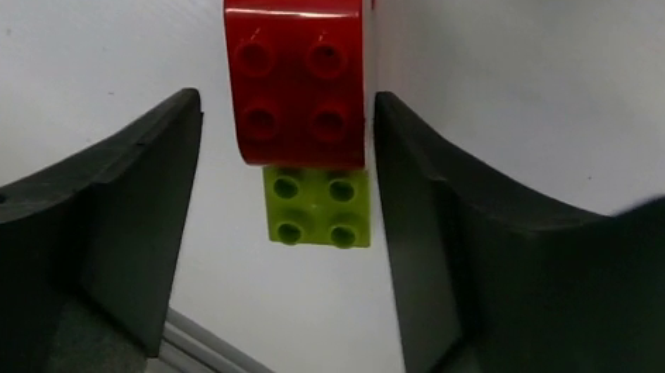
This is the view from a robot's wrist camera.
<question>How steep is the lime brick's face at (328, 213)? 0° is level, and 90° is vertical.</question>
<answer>11°</answer>
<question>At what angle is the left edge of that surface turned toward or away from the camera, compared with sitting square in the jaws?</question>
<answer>away by 3°</answer>
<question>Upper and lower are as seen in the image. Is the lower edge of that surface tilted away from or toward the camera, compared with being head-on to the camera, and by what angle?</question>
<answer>away by 48°</answer>
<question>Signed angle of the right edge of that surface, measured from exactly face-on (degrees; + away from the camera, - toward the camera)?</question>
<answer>-2</answer>
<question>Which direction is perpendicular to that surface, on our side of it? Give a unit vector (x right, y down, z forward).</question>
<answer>x=-0.02, y=0.72, z=-0.70</answer>
